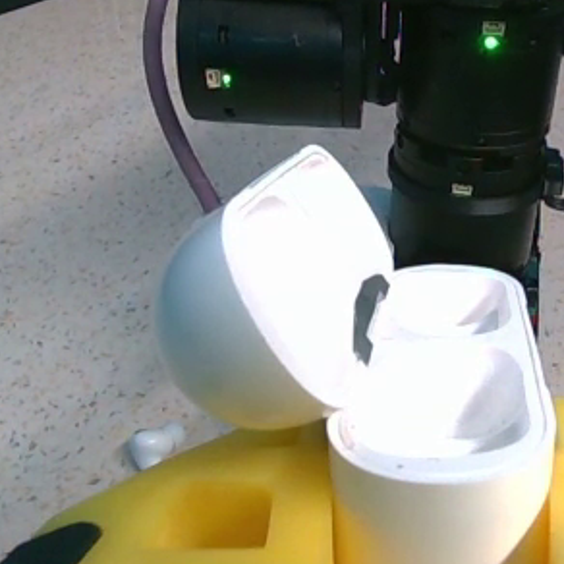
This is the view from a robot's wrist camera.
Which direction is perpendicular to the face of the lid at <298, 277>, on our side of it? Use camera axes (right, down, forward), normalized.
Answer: [0.78, -0.45, -0.45]
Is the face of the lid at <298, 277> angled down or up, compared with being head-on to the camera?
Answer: Up.
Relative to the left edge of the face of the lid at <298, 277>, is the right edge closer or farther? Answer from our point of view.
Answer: Farther.
